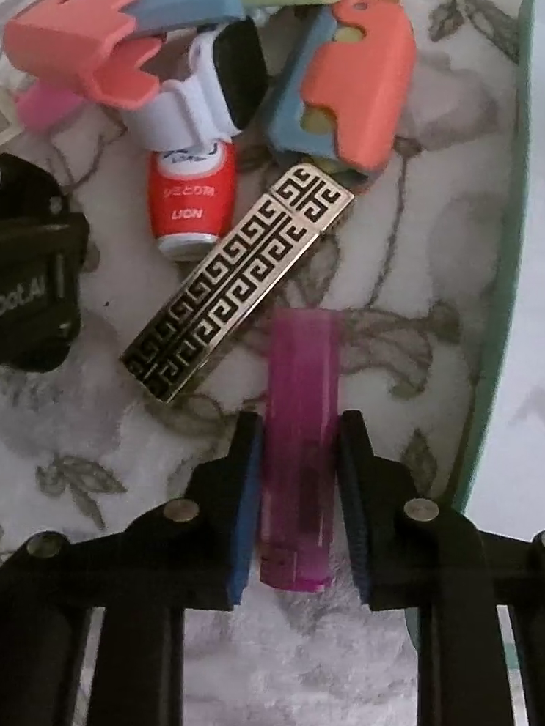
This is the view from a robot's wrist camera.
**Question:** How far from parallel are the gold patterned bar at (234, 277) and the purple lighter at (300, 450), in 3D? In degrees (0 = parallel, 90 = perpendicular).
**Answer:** 39 deg

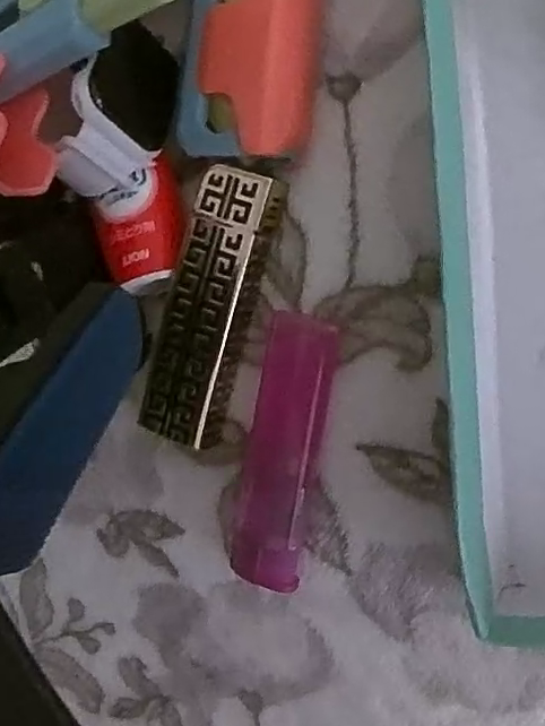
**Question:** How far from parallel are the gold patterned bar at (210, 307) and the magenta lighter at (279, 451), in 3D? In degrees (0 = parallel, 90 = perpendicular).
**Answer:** 7 deg

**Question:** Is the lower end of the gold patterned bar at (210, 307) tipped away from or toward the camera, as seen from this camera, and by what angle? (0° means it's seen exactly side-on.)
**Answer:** 12 deg away

